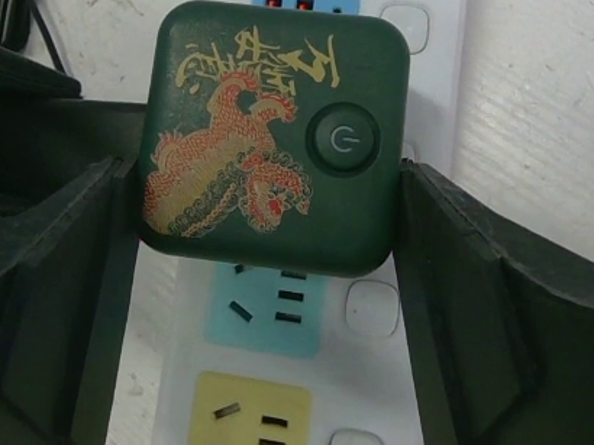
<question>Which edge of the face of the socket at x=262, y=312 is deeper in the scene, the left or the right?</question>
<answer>left</answer>
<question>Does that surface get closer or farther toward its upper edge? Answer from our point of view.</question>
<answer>closer</answer>
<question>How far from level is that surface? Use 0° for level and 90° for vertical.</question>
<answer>10 deg</answer>
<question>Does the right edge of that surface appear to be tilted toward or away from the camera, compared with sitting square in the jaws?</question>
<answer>toward</answer>
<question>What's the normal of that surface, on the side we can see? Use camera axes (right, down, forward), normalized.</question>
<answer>x=-0.13, y=0.08, z=-0.99</answer>
